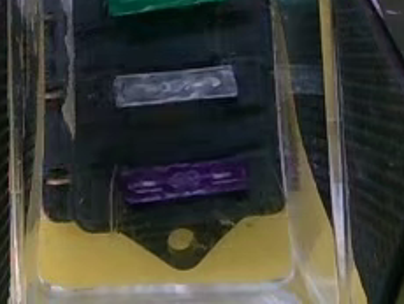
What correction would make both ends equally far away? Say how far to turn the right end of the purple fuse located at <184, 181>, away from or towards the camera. turn it 7° towards the camera
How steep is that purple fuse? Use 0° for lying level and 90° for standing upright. 4°
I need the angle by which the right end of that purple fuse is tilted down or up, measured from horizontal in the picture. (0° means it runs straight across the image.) 8° up
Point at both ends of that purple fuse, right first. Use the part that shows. <248, 171> and <121, 190>
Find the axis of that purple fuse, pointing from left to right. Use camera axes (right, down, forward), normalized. x=0.98, y=-0.16, z=0.15
